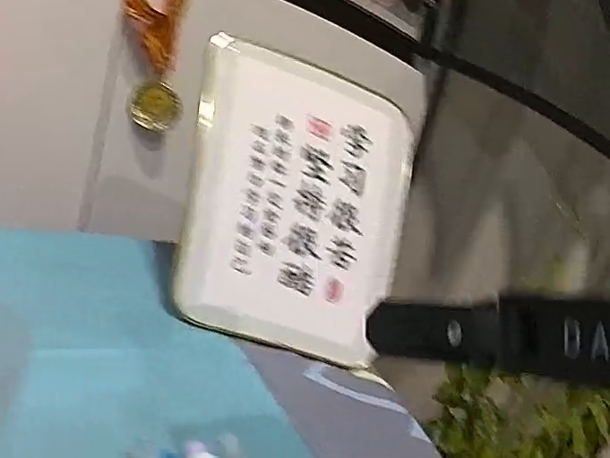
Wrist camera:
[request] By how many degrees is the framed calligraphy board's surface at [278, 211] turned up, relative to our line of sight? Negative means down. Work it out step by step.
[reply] Normal (right, down, forward): (0.44, -0.04, -0.90)
Result: 5
